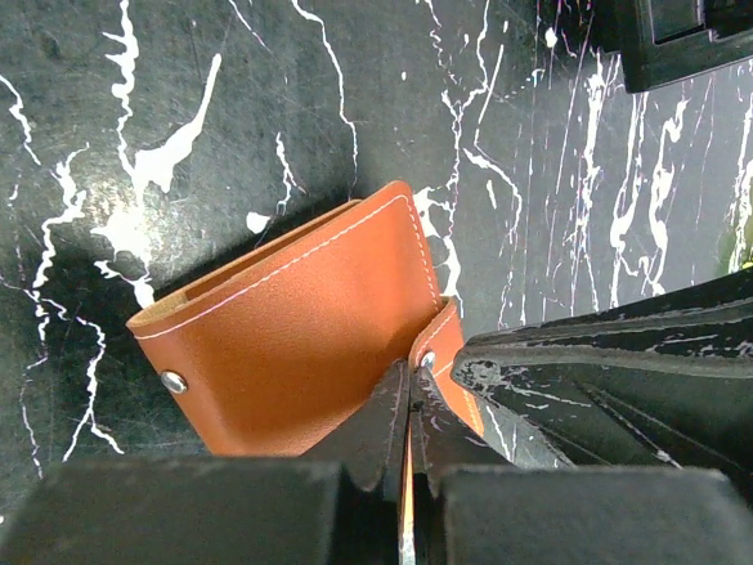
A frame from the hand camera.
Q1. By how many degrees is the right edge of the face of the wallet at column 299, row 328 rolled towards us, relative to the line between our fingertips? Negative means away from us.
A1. -43

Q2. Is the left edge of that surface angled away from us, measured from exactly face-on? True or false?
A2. false

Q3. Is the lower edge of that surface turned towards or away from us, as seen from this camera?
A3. away

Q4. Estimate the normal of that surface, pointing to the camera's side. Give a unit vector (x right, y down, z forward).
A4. x=0.63, y=0.14, z=-0.76

